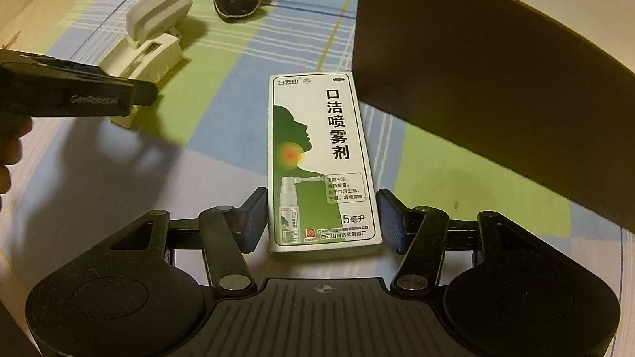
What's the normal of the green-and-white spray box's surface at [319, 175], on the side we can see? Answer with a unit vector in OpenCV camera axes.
x=-0.02, y=-0.39, z=-0.92
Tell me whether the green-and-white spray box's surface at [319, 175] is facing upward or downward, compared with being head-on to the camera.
up
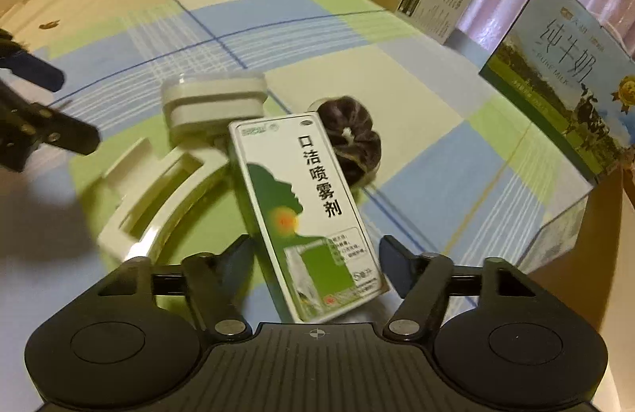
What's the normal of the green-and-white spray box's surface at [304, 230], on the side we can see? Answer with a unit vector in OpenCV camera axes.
x=0.30, y=-0.28, z=-0.91
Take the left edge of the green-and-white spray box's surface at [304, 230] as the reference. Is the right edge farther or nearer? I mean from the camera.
farther
